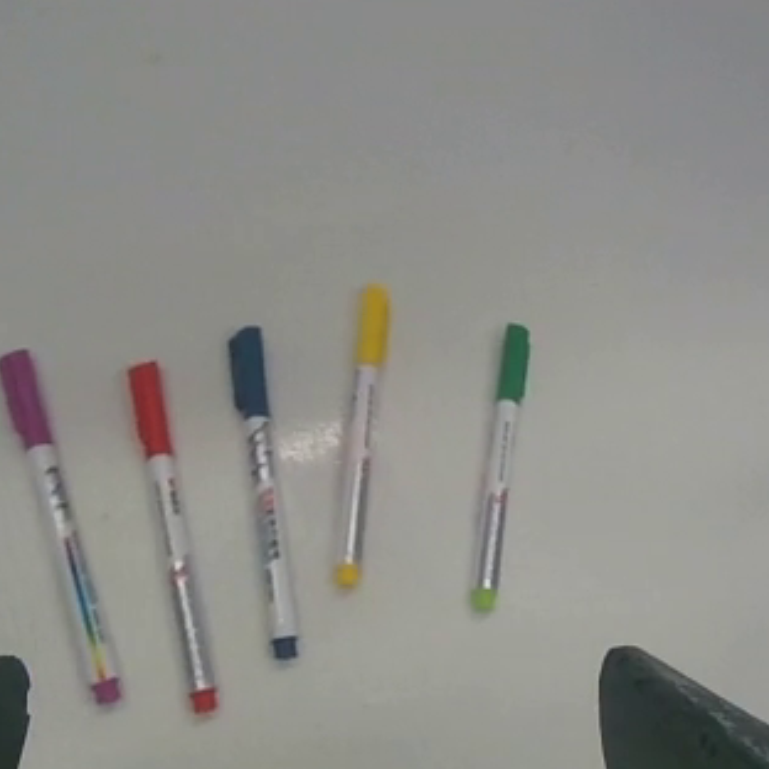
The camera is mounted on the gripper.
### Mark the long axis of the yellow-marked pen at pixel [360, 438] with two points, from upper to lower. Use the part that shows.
[376, 286] and [345, 587]

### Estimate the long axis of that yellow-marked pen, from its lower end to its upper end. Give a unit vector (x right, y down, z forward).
[0.09, -0.88, 0.47]

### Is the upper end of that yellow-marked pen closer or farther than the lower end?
farther

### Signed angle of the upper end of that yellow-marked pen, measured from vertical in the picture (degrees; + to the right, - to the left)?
6

